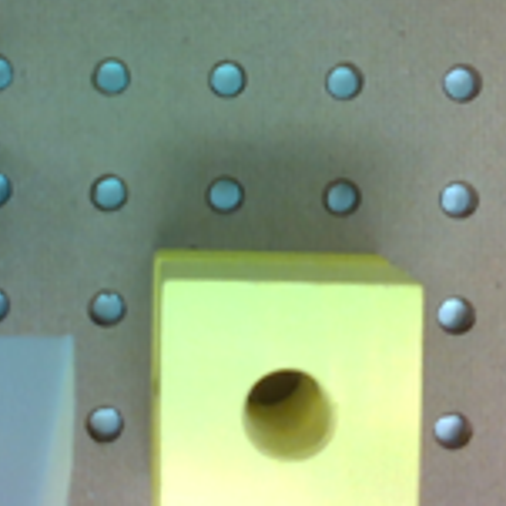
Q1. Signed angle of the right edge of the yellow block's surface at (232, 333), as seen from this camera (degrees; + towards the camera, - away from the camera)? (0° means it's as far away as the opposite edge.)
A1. -8

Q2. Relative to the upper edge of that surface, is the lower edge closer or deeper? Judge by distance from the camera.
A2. deeper

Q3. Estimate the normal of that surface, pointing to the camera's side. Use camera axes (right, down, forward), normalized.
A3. [0.15, 0.17, -0.97]

